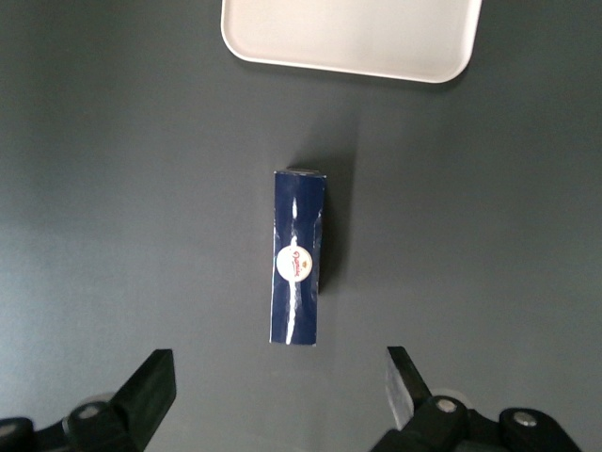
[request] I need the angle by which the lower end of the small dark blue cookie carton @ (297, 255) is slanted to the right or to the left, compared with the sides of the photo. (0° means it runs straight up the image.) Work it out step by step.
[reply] Ends: lower (292, 344); upper (302, 169)
Result: to the left by 3°
